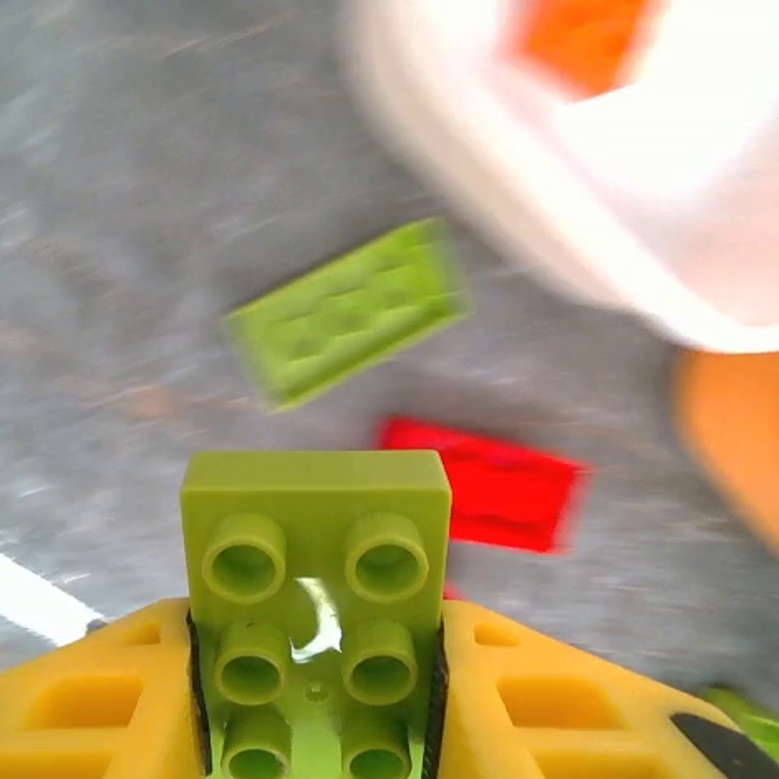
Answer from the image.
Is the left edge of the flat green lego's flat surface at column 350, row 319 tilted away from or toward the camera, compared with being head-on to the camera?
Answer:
Toward the camera.
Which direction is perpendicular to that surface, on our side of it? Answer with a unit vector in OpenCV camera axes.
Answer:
[0.36, 0.16, -0.92]
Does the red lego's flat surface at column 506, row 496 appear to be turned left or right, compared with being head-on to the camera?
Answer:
Right.
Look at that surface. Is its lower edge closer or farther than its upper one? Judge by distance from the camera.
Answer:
Farther.
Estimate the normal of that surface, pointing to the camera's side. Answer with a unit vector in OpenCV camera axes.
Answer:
[0.35, 0.18, -0.92]
